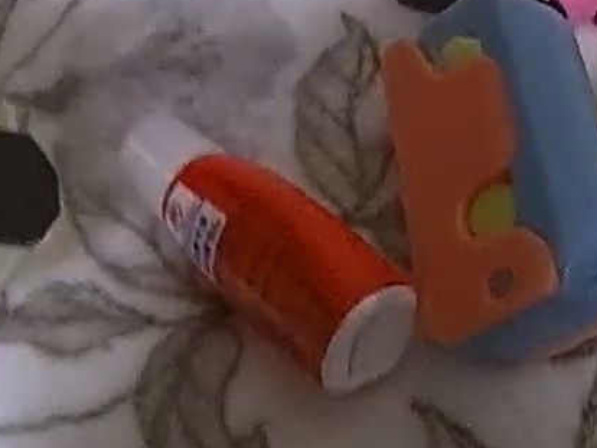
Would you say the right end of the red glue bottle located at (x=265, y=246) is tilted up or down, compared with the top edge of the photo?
Down
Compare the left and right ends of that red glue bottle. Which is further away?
The left end
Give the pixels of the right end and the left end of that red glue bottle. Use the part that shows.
(x=404, y=356) and (x=128, y=135)
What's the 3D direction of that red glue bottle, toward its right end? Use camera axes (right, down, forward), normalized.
[0.64, 0.48, -0.60]
